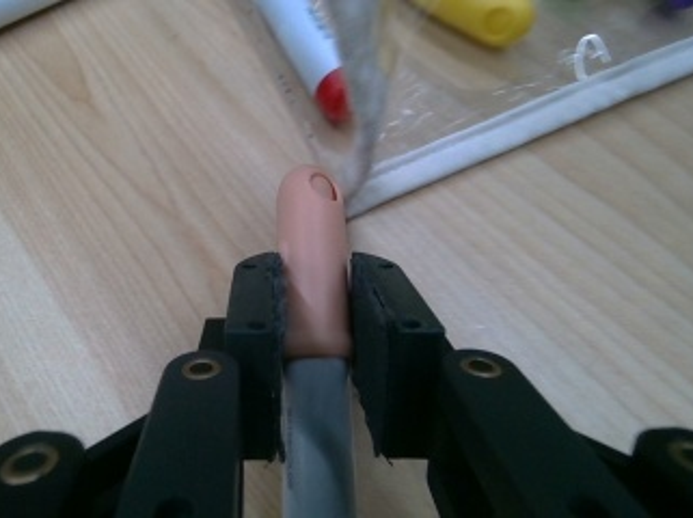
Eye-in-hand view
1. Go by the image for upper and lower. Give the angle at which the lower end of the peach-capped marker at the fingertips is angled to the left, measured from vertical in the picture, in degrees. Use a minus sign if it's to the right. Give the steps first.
Ends: lower x=324, y=358; upper x=304, y=166
Result: -6
